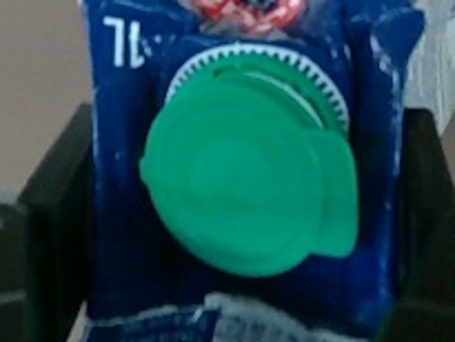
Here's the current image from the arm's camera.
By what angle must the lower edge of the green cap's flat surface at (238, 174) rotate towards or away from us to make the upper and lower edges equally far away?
Turn it 30° towards us
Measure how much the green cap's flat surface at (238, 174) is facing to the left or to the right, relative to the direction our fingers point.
11° to the left
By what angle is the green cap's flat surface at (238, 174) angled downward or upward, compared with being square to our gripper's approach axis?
2° downward
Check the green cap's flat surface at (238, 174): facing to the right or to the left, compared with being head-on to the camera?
To the left
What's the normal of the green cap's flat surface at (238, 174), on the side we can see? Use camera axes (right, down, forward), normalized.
[-0.27, 0.48, -0.83]
